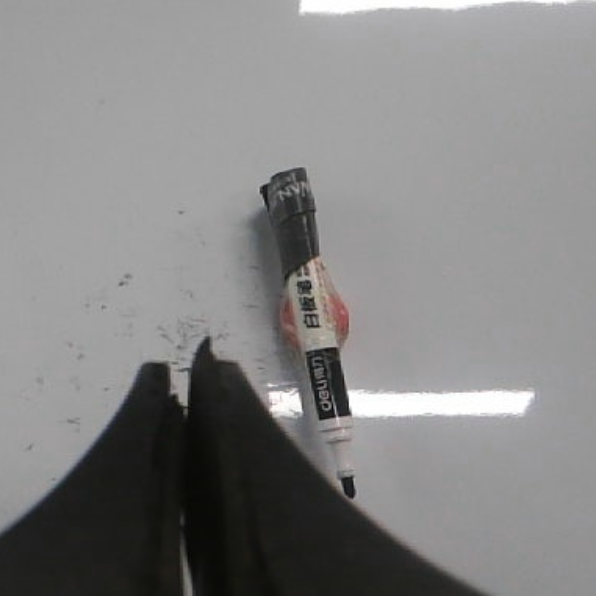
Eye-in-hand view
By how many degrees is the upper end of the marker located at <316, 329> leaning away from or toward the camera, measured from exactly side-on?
5° away from the camera
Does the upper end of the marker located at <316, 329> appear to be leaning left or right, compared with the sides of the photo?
left
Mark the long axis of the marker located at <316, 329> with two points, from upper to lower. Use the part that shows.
<285, 170> and <349, 498>
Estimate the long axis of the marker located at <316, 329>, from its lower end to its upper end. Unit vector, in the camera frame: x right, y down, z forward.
x=-0.18, y=-0.97, z=0.13
